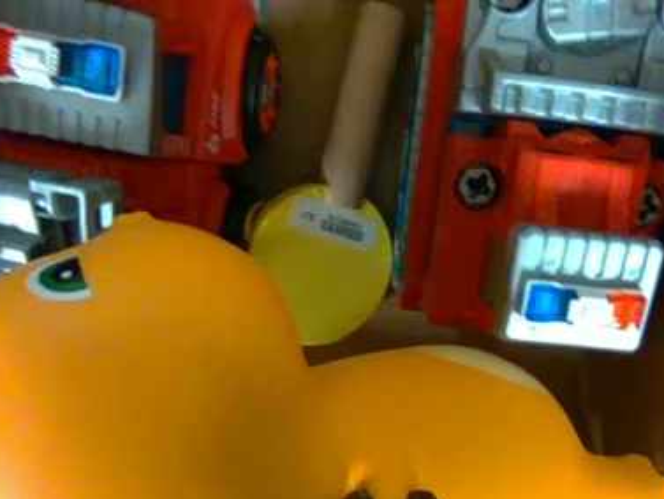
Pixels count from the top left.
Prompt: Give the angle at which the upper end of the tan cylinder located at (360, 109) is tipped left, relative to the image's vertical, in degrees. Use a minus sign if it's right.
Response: -14

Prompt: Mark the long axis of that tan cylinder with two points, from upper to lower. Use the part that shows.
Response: (385, 4) and (337, 204)

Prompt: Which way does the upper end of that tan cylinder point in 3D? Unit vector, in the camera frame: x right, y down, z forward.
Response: x=0.24, y=-0.97, z=0.00

